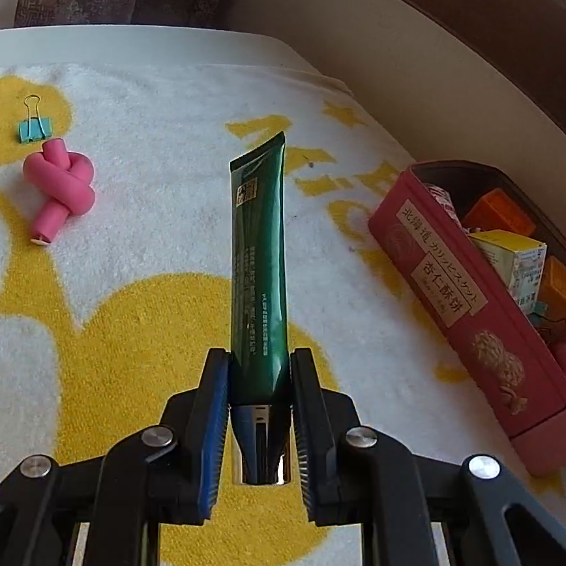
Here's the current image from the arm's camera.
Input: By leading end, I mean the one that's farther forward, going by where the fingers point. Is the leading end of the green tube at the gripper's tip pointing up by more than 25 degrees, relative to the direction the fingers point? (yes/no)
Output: Yes.
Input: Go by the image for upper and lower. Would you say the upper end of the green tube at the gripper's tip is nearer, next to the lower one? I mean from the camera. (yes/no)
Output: No.
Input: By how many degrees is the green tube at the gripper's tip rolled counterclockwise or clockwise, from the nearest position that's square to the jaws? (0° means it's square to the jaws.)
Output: Counterclockwise by 2 degrees.
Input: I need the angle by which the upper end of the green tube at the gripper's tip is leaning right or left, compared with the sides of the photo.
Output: Left by 1 degree.
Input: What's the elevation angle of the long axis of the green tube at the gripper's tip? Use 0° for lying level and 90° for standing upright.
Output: 15 degrees.
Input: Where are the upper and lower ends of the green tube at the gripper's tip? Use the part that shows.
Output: 255,133 and 263,485
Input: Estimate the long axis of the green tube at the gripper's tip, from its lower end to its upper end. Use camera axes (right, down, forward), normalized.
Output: (-0.05, -0.92, 0.39)
